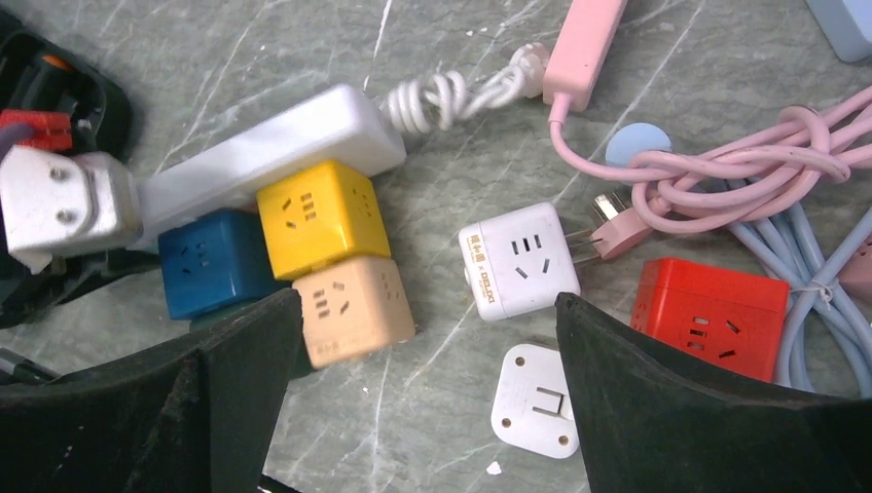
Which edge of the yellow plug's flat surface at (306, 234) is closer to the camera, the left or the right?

right

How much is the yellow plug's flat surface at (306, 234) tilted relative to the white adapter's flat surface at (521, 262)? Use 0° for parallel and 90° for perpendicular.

3 degrees

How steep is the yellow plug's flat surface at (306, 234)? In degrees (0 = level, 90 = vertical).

2 degrees

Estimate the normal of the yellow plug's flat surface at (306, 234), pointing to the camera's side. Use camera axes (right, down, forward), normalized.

[-0.29, -0.05, -0.96]

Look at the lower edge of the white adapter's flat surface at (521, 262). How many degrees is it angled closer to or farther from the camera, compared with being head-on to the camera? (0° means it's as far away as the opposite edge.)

closer by 3 degrees

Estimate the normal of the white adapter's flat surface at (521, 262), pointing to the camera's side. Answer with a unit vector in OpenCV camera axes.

[-0.25, -0.08, -0.96]

